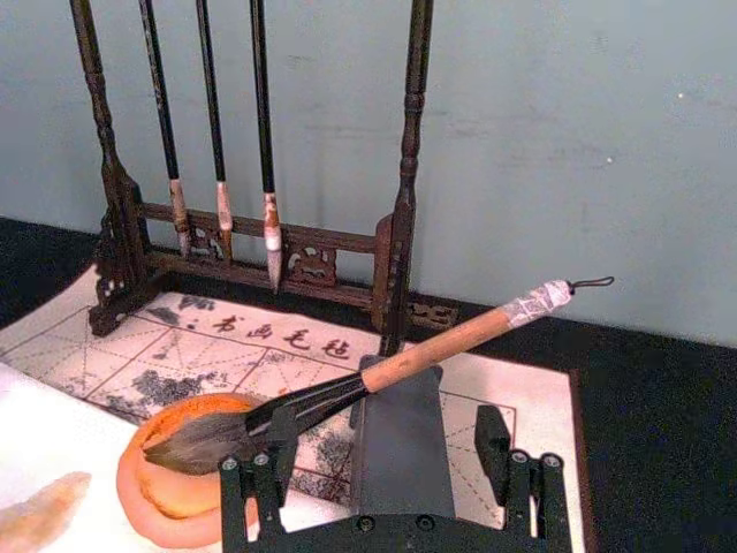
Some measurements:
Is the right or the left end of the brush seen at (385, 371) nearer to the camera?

right

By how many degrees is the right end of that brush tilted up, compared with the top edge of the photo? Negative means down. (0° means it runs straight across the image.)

23

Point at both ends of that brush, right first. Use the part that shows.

(610, 273) and (150, 472)

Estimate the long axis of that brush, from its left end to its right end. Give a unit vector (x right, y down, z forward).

[0.87, -0.43, -0.25]

